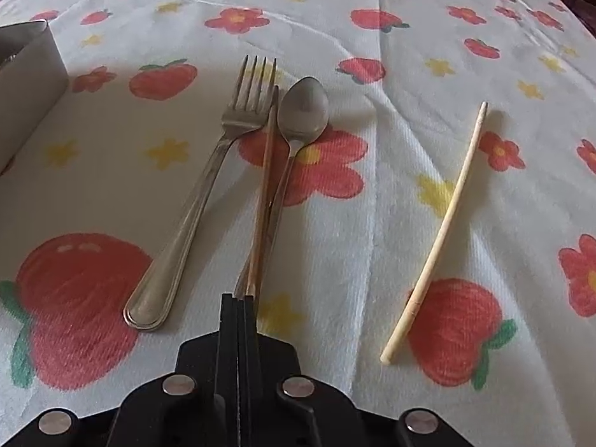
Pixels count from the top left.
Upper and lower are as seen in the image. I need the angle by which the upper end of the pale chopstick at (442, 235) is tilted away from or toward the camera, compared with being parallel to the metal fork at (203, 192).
Away from the camera by 4°.
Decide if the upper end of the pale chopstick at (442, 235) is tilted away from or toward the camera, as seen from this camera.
Away from the camera.
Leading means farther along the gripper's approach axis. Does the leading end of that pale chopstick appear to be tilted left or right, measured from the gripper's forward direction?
Right.
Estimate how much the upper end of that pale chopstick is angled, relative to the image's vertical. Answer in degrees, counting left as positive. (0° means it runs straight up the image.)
-21
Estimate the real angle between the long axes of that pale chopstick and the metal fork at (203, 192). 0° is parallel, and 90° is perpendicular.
17°.
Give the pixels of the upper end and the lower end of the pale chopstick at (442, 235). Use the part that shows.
(484, 101) and (384, 363)
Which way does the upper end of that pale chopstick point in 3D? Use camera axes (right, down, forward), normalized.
(0.50, -0.69, 0.52)
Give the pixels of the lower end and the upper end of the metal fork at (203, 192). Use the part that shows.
(138, 329) and (271, 57)
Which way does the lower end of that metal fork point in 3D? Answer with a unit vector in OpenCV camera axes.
(-0.22, 0.78, -0.58)
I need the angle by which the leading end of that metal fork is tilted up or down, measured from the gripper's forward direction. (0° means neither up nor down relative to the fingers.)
Up by 39°.
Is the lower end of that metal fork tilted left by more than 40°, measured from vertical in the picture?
No.
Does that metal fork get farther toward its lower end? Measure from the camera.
No.
